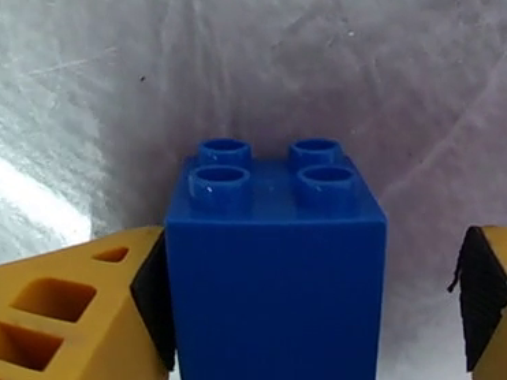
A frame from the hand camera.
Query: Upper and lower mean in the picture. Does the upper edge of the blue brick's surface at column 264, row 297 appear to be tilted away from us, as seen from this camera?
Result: No
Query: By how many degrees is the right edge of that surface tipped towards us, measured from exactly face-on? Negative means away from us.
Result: 3
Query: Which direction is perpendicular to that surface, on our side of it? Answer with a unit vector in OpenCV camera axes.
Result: (-0.07, 0.31, -0.95)
